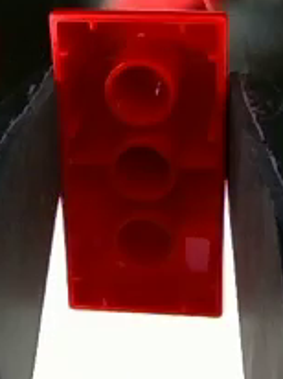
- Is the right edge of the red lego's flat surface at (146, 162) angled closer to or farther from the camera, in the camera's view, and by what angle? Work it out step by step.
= Normal (right, down, forward): [-0.11, 0.42, -0.90]
Result: 7° closer to the camera
